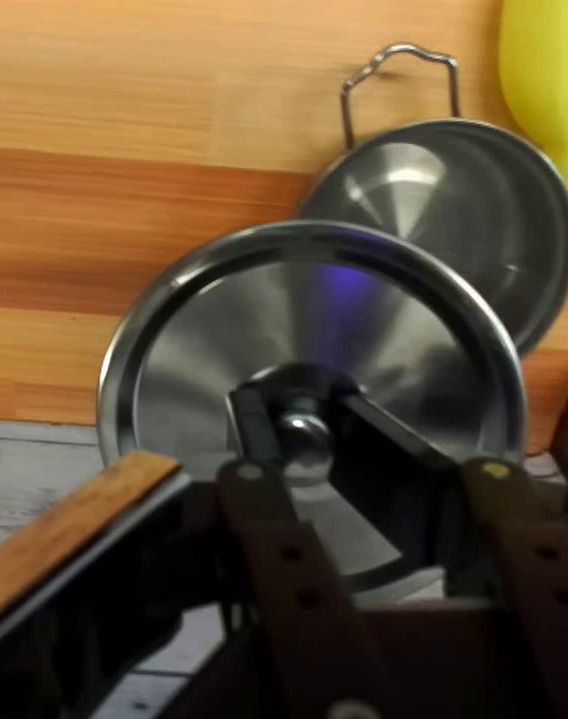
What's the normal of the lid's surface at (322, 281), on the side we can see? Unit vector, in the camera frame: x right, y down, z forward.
[0.10, 0.14, -0.99]
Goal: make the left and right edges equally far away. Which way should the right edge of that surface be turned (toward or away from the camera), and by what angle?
turn it toward the camera by 8 deg
